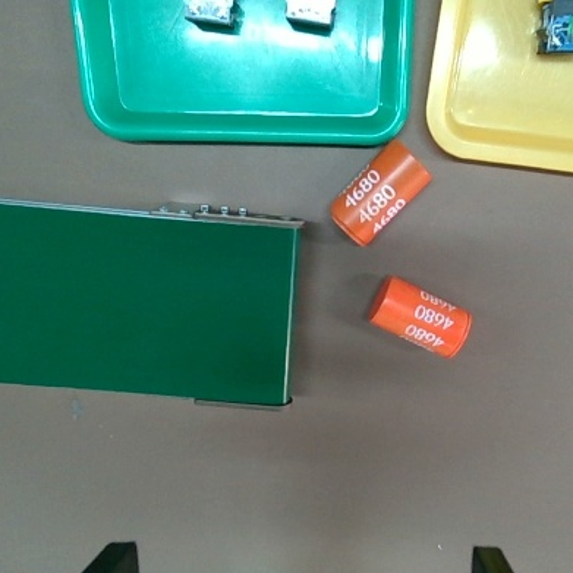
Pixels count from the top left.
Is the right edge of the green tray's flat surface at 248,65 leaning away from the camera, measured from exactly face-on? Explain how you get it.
Normal (right, down, forward): [-0.09, 0.25, -0.97]
Result: No.
